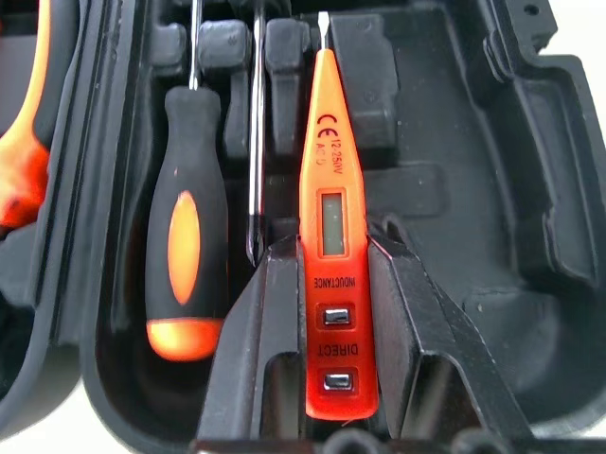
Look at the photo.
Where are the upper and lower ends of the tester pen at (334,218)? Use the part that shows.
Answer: (324,12) and (343,420)
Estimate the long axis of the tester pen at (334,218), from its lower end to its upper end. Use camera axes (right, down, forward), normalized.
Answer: x=-0.01, y=-0.93, z=0.36
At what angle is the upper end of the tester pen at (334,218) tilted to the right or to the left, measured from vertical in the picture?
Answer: 3 degrees left.
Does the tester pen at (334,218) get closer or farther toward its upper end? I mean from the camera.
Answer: Farther.
